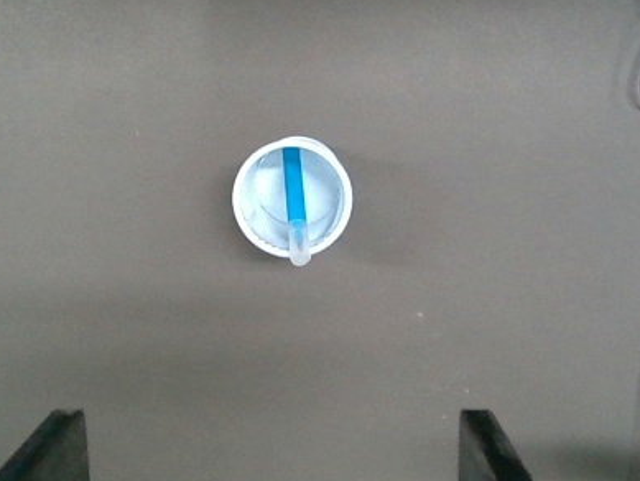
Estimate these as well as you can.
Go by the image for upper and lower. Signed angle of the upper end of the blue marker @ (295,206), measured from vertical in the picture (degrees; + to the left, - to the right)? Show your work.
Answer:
Ends: upper (291,147); lower (300,266)
Result: 4
